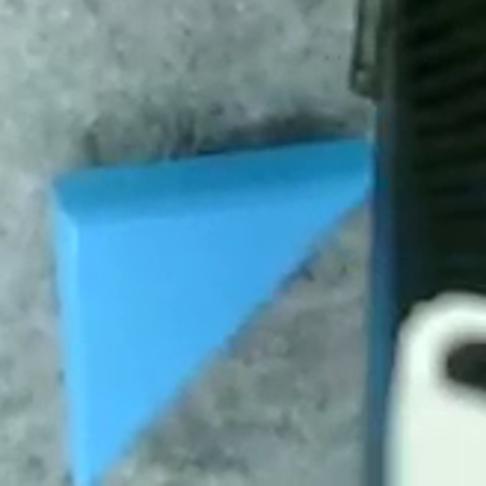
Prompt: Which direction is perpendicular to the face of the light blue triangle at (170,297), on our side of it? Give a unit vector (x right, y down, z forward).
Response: x=0.21, y=0.52, z=-0.83

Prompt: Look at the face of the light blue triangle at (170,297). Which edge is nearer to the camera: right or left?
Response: The left edge

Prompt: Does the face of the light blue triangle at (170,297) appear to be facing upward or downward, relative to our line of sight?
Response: Downward

